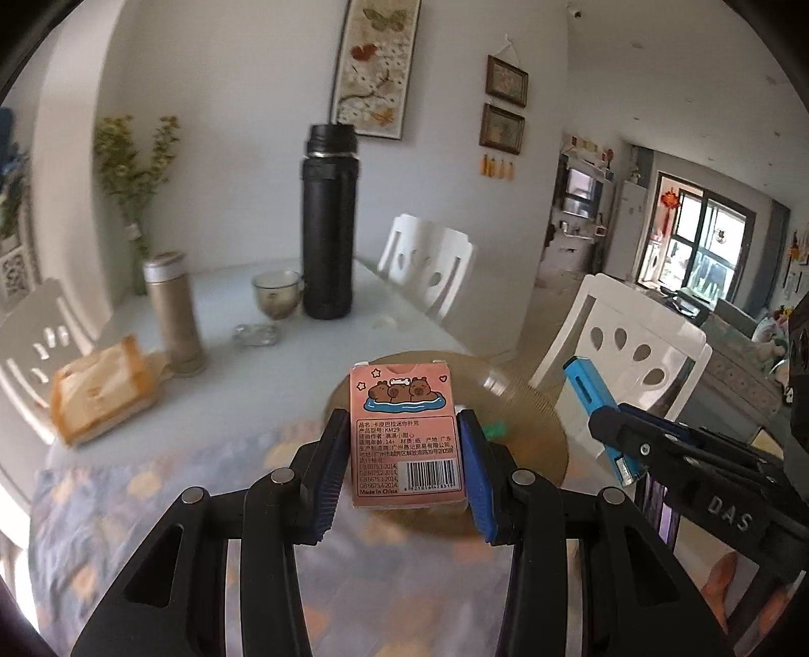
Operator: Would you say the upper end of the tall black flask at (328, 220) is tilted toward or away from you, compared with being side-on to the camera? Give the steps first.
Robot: Ends: upper (336, 121); lower (326, 320)
Axis, lower to upper (right, down, forward): x=0.11, y=-0.89, z=-0.45
Result: toward
